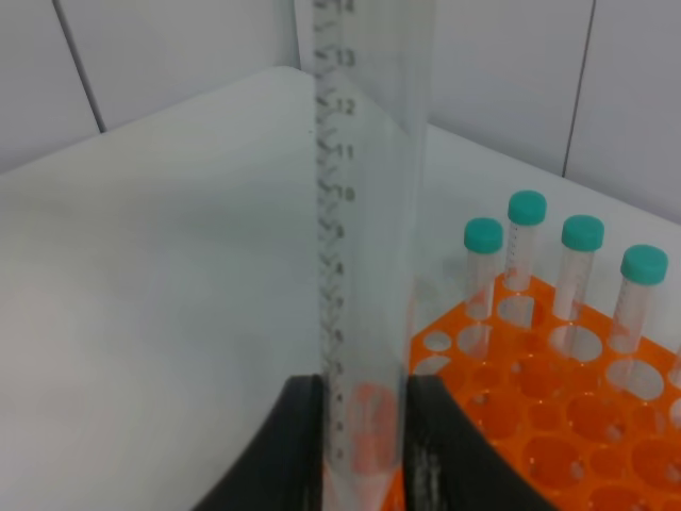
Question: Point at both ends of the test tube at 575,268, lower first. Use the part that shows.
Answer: 563,320 and 588,215

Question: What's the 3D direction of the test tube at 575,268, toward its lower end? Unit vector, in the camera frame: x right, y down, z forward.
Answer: x=0.06, y=0.76, z=0.65

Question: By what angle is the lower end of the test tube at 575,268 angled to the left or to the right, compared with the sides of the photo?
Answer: Left by 13°.

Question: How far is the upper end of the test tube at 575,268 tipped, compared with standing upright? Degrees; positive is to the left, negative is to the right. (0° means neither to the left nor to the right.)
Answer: 0

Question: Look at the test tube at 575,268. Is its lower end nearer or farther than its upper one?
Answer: Farther.

